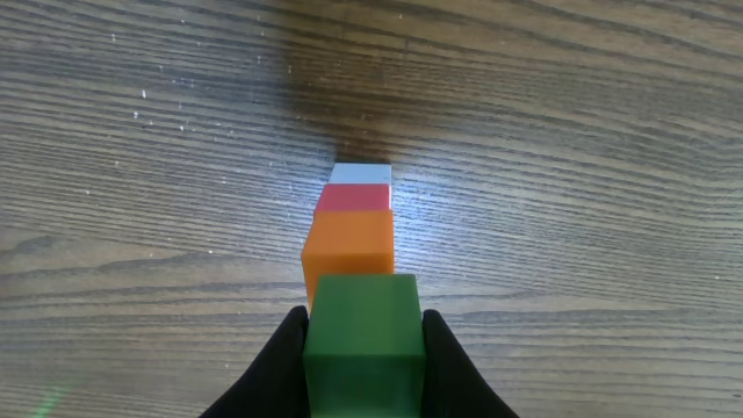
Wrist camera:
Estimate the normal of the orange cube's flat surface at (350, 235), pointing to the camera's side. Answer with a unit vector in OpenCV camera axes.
x=0.02, y=-0.84, z=-0.54

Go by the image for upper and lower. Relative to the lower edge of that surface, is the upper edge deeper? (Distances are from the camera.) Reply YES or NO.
YES

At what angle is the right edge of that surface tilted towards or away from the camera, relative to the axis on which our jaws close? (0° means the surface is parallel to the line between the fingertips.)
0 deg

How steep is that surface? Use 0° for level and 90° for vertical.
83 deg

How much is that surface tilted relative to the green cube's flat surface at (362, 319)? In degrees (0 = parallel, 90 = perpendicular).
5 deg

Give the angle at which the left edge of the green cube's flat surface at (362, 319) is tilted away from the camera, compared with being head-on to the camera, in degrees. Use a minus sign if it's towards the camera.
2

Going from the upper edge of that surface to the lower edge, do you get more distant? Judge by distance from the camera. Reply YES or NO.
NO

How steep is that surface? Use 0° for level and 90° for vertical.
78 deg

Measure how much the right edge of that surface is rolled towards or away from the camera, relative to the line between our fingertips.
towards by 2 deg

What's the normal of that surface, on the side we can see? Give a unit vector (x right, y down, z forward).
x=-0.01, y=-0.80, z=-0.60

